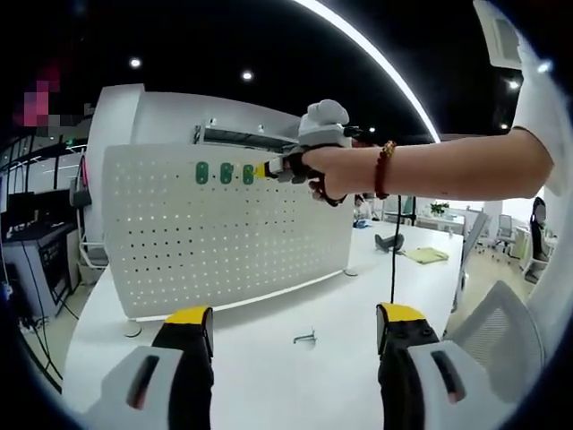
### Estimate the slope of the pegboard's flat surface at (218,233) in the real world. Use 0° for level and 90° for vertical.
90 degrees

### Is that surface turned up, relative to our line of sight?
no

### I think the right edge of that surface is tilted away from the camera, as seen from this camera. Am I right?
yes

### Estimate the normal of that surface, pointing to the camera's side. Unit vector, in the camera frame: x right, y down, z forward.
(0.57, 0.13, -0.81)

